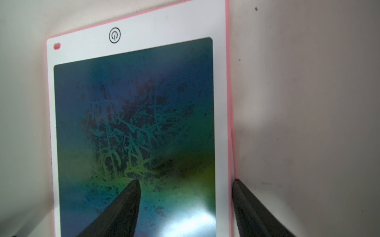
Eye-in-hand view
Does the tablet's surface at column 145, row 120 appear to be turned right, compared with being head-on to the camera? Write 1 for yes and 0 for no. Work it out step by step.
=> Normal (right, down, forward): [-0.22, 0.08, -0.97]
Result: 0
